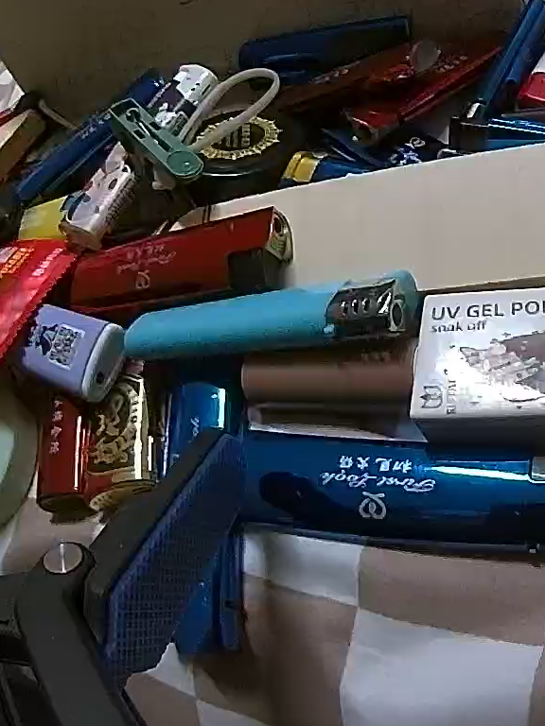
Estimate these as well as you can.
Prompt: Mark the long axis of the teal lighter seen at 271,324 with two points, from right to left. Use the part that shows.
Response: 423,306 and 121,341

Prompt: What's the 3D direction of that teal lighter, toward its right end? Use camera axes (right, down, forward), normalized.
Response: (0.81, -0.07, -0.58)

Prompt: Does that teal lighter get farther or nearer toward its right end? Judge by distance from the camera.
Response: nearer

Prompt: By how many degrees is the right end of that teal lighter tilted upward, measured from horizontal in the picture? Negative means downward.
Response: 7

